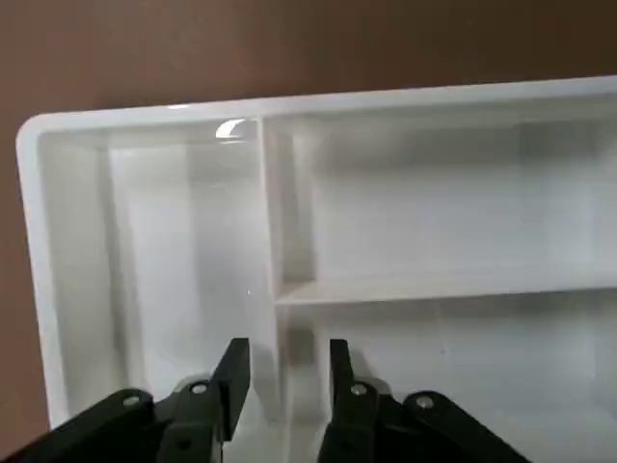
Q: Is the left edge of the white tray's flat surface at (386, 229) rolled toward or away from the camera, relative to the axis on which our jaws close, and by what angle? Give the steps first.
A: Normal (right, down, forward): x=-0.03, y=0.06, z=-1.00
Line between the fingertips: x=1.00, y=0.00, z=-0.02
Result: 1 degree away
